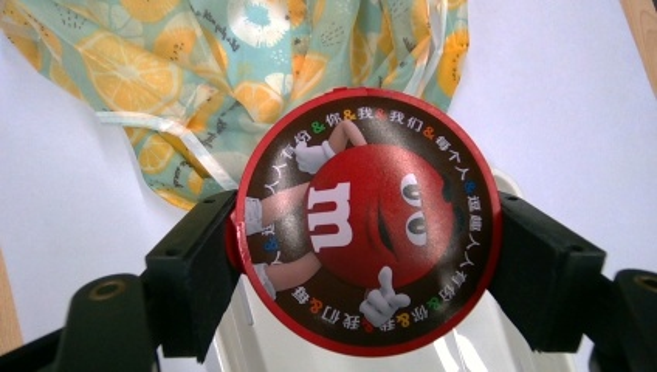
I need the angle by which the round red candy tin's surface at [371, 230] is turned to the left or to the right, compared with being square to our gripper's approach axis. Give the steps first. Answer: Normal (right, down, forward): [0.00, -0.03, -1.00]
Fingers: [-0.01, -0.31, 0.95]
Result: Left by 1 deg
